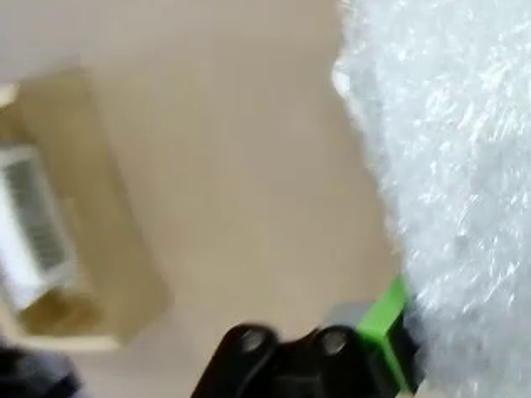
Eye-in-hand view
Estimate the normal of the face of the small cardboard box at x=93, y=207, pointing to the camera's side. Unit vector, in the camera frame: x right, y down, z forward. (0.80, -0.18, -0.57)
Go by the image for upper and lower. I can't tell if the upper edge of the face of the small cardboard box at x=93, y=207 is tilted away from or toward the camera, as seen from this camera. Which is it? Away
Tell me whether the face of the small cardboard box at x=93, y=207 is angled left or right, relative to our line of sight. Right
